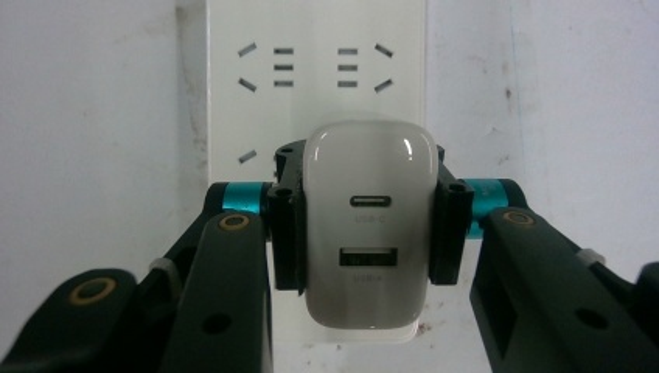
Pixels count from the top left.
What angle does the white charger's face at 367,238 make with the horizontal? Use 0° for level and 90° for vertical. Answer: 7 degrees.
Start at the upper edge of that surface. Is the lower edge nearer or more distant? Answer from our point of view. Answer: More distant.
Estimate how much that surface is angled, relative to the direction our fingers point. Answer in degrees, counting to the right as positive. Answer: -2
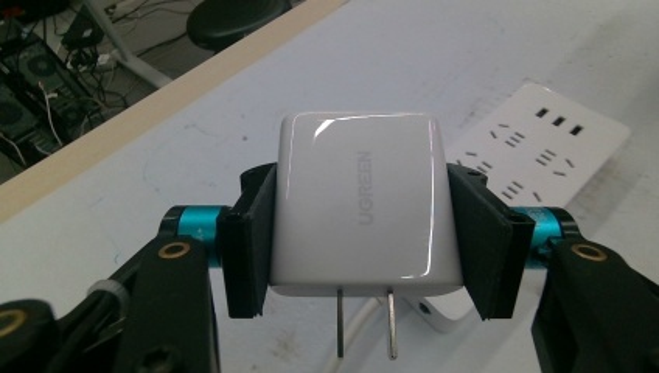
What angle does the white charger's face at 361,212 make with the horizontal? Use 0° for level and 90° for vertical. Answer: 13 degrees.
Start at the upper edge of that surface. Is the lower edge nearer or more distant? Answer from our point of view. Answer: Nearer.
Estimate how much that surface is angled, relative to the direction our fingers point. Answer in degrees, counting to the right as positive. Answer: -7
